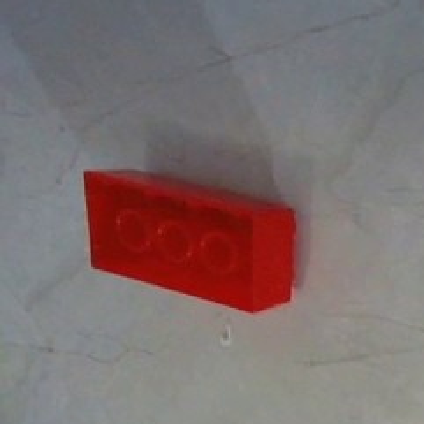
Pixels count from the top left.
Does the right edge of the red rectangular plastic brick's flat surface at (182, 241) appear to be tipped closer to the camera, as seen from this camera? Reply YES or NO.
YES
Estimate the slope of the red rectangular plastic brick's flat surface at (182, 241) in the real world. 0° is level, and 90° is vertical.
6 degrees
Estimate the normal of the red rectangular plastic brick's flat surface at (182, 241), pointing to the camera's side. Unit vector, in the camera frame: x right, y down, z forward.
[-0.64, 0.02, -0.77]
